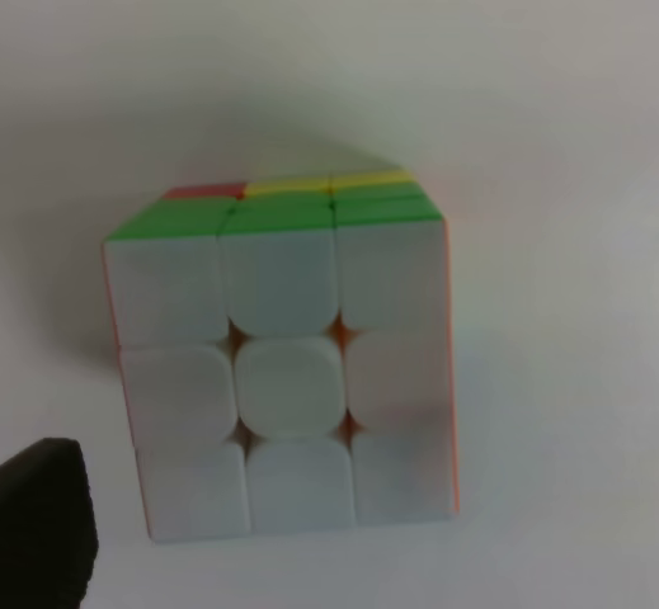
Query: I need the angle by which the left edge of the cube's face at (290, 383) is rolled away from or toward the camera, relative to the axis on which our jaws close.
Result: toward by 3 deg
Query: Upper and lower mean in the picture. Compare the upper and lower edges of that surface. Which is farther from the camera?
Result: lower
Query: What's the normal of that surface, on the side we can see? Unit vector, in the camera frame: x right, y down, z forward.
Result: (-0.01, 0.26, -0.96)
